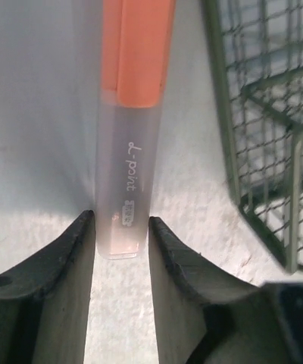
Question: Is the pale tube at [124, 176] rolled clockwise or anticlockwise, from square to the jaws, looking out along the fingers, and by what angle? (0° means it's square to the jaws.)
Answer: Clockwise by 3 degrees

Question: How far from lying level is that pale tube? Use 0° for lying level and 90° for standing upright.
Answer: 5 degrees

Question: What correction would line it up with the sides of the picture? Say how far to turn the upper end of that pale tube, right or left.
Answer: Turn it left by 4 degrees

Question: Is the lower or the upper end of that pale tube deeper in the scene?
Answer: The lower end

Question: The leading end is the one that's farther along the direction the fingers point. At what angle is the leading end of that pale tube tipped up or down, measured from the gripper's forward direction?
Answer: Up by 75 degrees

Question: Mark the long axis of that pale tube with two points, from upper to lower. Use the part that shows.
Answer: [130, 93] and [119, 258]

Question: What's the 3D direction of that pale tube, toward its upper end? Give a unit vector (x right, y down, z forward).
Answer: [0.10, -0.82, -0.56]

